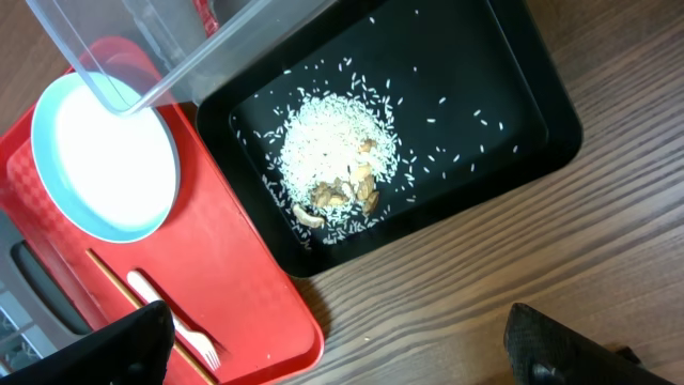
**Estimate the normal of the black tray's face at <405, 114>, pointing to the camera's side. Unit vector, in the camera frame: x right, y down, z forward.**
x=-0.22, y=0.27, z=-0.94

